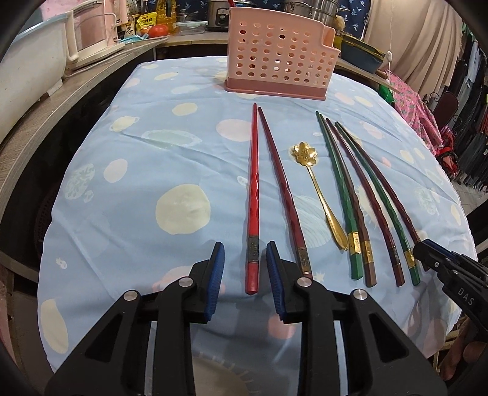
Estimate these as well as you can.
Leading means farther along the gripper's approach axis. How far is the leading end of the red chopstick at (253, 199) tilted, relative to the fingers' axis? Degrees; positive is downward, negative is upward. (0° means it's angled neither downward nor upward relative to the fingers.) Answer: -40
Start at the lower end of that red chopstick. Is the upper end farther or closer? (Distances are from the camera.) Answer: Farther.
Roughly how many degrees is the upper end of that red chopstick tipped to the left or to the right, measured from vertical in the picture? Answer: 1° to the right.
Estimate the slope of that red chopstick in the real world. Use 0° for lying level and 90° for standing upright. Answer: 1°.
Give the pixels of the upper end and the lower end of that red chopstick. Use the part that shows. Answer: (254, 103) and (251, 295)
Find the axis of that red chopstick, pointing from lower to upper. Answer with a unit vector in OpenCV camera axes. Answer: [0.05, -0.82, 0.57]
